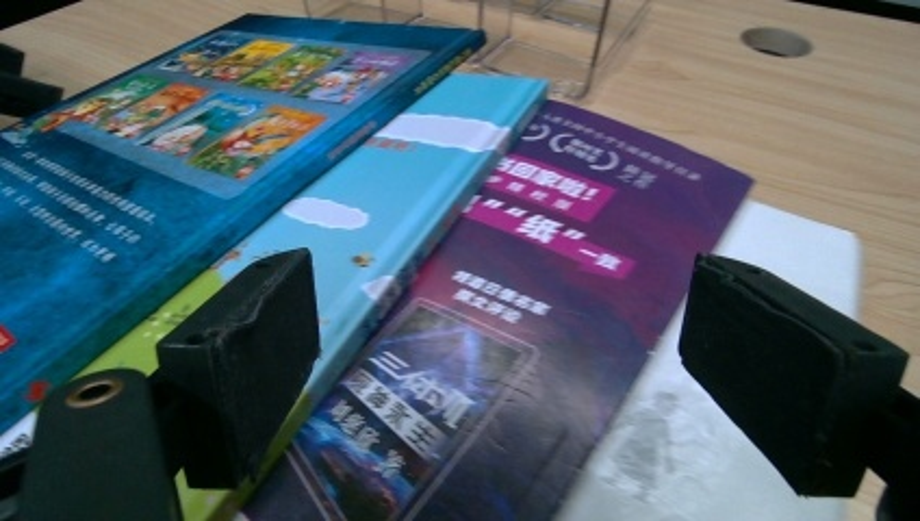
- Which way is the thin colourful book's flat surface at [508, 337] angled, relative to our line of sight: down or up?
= Up
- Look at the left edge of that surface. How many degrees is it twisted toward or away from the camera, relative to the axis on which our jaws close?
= Away by 1 degree
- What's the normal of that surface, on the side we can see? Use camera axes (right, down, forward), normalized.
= (-0.01, -0.64, -0.77)
